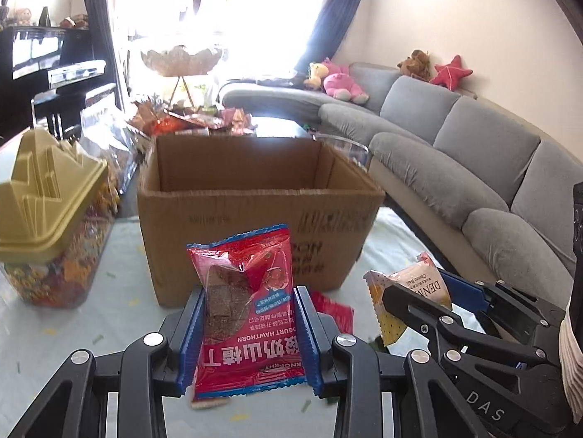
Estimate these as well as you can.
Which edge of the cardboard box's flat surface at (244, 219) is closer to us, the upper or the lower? Upper.
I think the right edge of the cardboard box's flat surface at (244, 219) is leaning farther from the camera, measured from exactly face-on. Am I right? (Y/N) Y
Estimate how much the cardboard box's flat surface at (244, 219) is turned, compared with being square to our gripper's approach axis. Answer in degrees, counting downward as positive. 25
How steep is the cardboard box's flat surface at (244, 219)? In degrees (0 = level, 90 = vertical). 89 degrees.
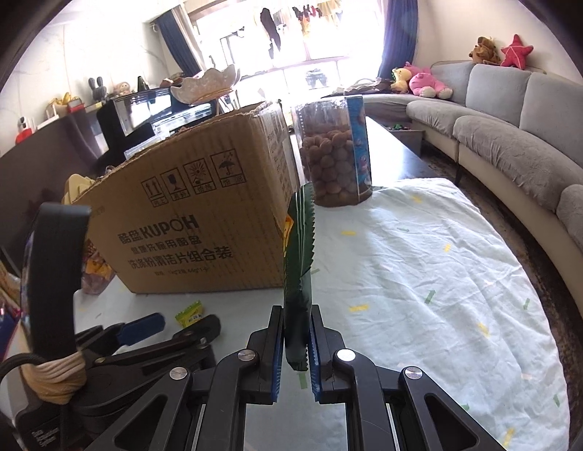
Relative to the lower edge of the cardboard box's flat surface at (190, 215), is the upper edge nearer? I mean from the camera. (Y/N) Y
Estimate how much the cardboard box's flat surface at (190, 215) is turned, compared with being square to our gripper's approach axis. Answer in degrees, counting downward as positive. 28
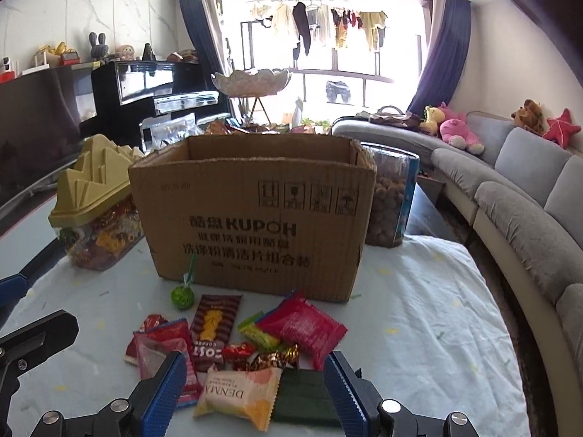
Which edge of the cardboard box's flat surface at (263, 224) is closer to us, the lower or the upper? Upper.
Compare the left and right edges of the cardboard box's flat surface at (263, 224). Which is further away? Left.
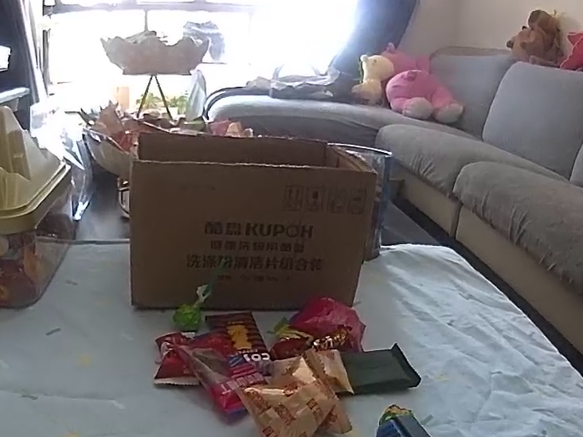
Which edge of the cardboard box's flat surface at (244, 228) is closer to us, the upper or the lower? Upper.
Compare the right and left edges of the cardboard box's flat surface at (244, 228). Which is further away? Right.
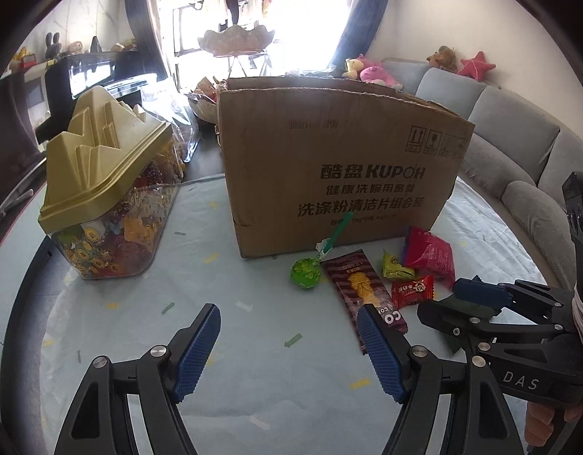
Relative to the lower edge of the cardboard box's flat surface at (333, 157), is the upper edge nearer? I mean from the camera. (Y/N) Y
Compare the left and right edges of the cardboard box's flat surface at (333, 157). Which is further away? Right.
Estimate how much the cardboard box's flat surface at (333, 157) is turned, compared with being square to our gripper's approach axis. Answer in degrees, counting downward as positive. 33
